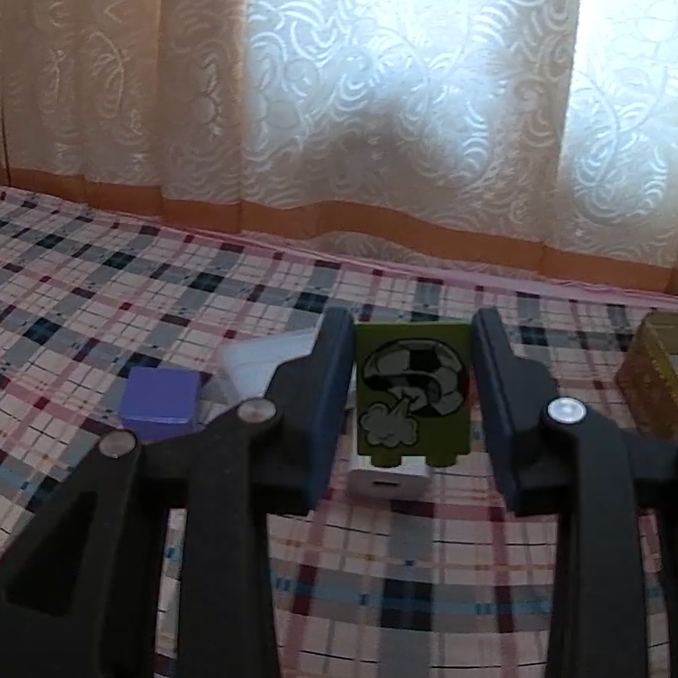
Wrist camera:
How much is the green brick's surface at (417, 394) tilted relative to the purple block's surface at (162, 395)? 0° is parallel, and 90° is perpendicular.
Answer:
70°
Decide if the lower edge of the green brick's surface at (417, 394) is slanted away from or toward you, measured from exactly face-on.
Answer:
away
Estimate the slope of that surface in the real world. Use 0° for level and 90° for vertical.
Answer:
70°
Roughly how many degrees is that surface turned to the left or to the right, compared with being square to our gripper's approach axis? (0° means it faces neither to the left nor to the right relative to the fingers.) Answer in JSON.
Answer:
{"direction": "left", "degrees": 1}
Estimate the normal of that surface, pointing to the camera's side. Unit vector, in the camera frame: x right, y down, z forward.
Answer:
x=-0.16, y=0.31, z=-0.94
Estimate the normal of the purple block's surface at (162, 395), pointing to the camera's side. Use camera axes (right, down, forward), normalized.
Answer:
x=0.06, y=-0.77, z=-0.63
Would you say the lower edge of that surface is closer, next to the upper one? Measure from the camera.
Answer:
yes
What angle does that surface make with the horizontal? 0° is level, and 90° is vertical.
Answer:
1°
